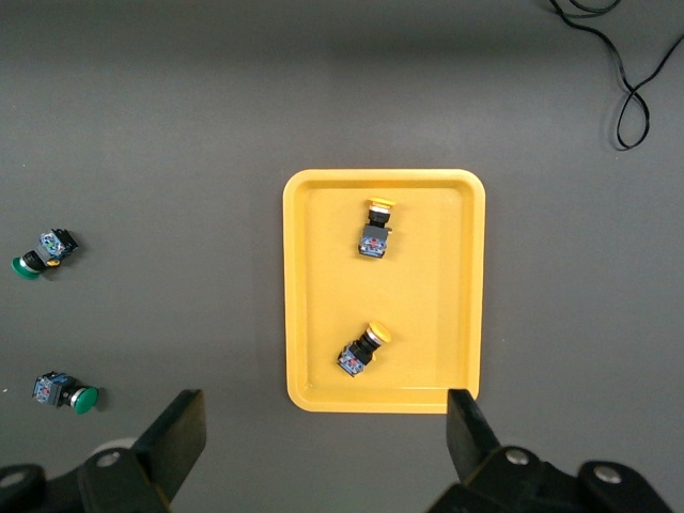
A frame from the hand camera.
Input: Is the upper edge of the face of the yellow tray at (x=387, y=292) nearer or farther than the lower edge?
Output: nearer
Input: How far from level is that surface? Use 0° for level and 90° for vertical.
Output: 0 degrees
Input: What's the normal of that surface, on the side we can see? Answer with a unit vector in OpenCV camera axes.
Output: x=-0.05, y=0.11, z=-0.99
